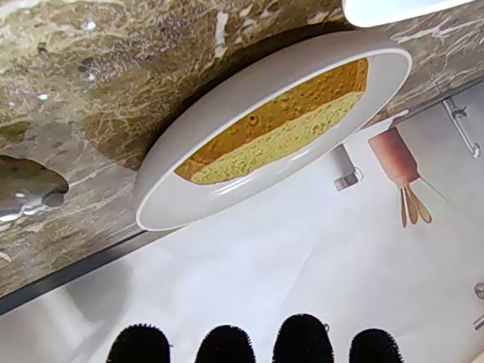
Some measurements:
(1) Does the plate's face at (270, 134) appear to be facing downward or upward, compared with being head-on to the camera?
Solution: down
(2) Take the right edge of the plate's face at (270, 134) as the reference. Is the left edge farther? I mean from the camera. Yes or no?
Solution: no
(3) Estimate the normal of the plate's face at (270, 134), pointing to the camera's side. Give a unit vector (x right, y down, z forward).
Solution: (0.48, 0.85, -0.20)
